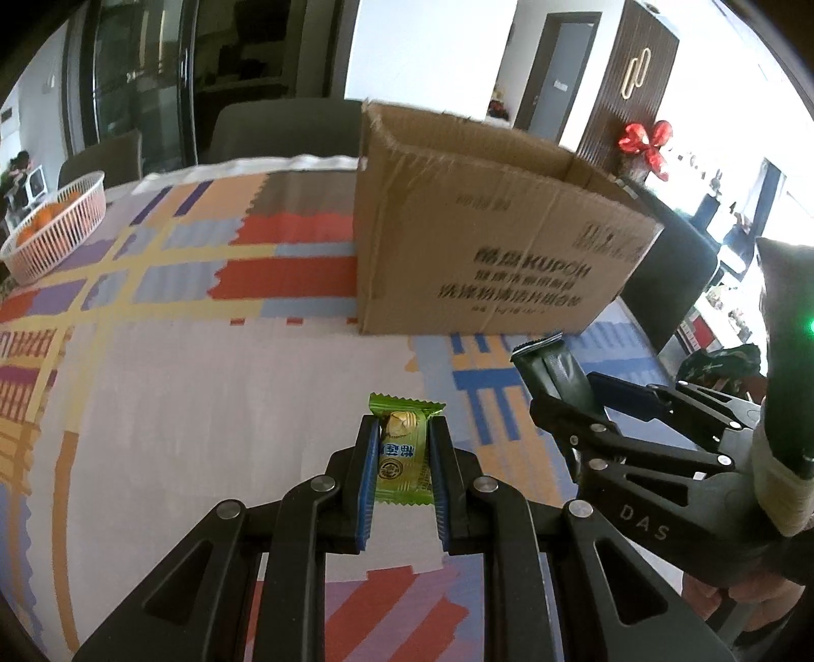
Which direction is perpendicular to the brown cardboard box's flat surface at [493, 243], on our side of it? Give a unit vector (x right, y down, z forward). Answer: x=0.13, y=0.79, z=-0.60
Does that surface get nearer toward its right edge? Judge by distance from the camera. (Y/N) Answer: N
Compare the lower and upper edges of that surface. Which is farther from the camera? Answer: lower
